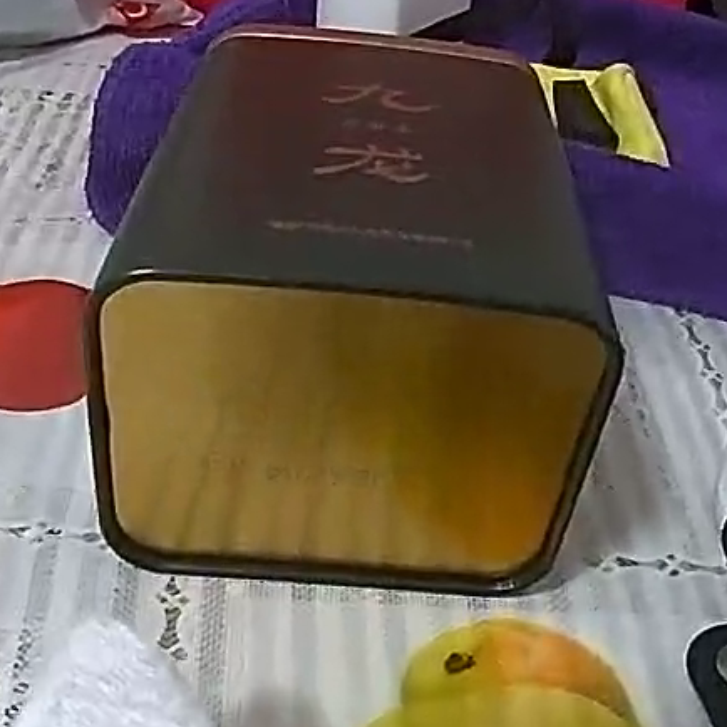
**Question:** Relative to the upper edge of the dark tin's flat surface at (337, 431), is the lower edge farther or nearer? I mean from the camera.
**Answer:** farther

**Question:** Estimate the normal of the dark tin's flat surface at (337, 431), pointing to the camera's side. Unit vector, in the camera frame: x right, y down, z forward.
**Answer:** (-0.03, 0.59, -0.81)

